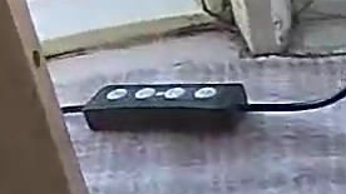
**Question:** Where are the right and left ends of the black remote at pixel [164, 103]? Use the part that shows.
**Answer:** [247, 101] and [81, 108]

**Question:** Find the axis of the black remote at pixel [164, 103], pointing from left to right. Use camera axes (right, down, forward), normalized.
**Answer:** x=0.96, y=-0.03, z=-0.29

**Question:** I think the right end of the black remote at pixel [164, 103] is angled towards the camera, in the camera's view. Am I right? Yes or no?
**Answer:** yes

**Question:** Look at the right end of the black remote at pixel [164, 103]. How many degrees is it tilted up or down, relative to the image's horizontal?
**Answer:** 2° up

